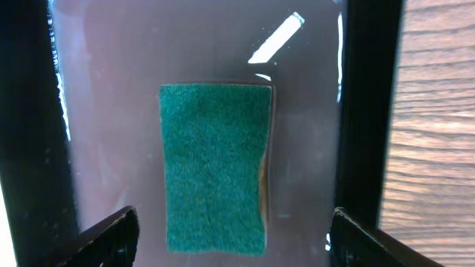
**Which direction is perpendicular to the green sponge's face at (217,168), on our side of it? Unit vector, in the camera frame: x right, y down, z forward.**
(-0.04, 0.17, -0.99)

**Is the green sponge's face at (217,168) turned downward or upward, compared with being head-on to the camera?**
downward

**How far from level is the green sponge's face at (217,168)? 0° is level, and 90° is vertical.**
2 deg

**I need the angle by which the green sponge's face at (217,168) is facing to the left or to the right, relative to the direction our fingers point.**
to the left by 3 deg

